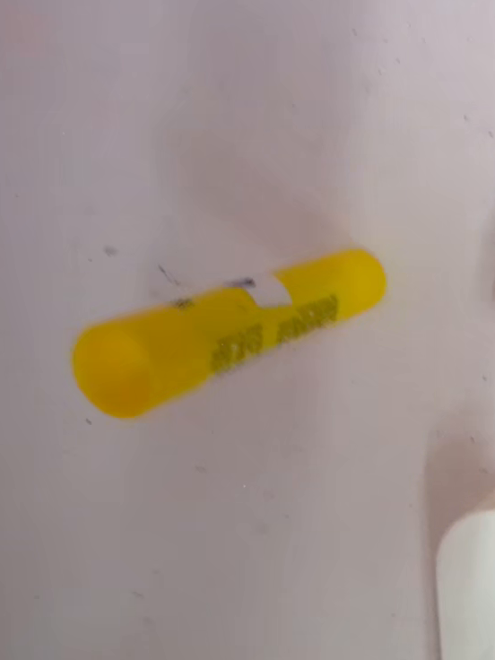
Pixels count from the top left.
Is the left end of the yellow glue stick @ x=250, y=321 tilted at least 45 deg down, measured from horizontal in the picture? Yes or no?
No

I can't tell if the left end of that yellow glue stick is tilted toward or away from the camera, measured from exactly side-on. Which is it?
Toward

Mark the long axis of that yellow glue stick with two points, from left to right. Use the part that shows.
x=79, y=389 and x=384, y=269

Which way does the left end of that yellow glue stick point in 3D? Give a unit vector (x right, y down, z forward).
x=-0.69, y=0.30, z=-0.65

